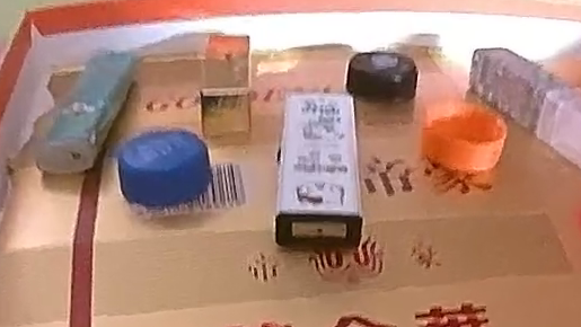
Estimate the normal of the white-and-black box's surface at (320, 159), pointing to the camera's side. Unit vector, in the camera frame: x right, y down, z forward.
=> x=0.03, y=-0.84, z=-0.54
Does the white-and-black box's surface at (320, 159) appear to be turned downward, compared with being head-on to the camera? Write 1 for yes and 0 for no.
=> 0
